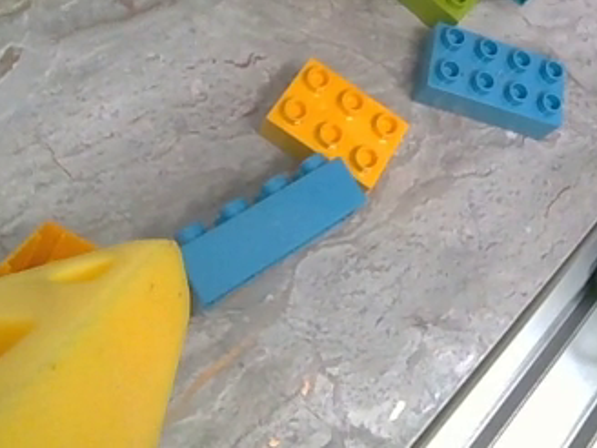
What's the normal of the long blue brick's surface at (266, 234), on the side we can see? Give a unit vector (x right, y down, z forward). x=0.20, y=-0.17, z=-0.97
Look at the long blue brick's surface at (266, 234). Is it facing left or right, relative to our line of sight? right
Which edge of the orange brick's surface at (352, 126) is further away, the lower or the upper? the upper edge
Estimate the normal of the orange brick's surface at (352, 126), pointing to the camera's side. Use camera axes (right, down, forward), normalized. x=0.16, y=-0.18, z=-0.97
